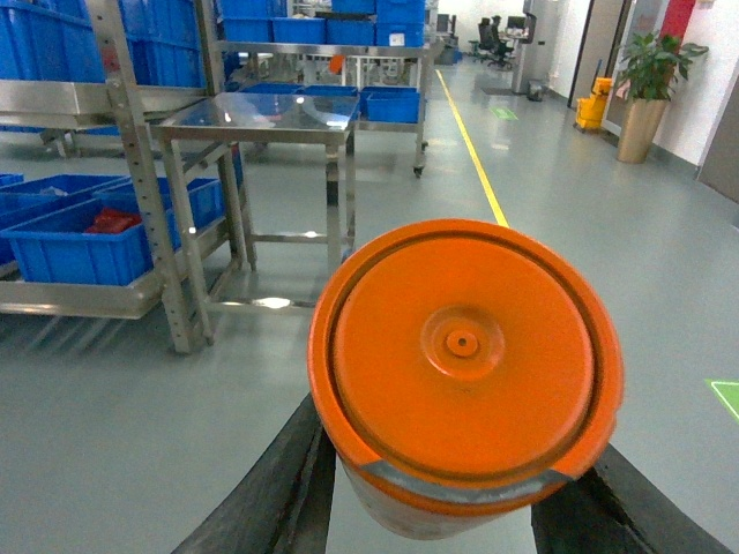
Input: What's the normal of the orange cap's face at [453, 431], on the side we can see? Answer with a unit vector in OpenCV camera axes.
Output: x=-0.03, y=-0.30, z=-0.95
